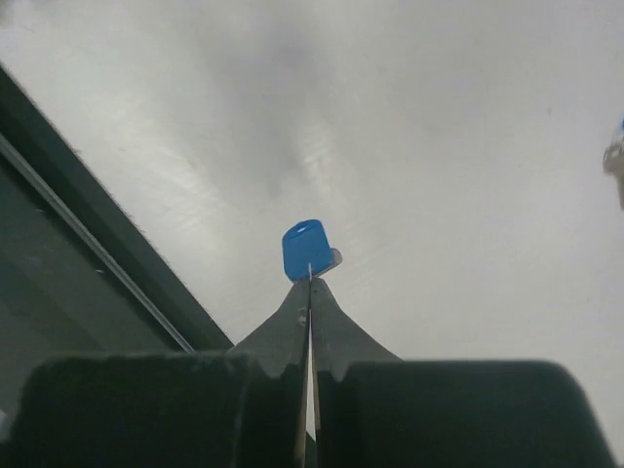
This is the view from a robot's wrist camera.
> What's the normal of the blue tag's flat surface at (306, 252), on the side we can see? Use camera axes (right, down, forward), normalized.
x=-0.46, y=-0.40, z=-0.79
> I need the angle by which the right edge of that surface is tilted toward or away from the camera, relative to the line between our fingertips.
27 deg toward the camera
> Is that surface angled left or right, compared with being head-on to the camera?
left
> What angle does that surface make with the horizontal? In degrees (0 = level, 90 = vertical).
60 deg
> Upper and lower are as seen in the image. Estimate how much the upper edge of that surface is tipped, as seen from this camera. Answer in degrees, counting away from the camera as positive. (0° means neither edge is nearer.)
24
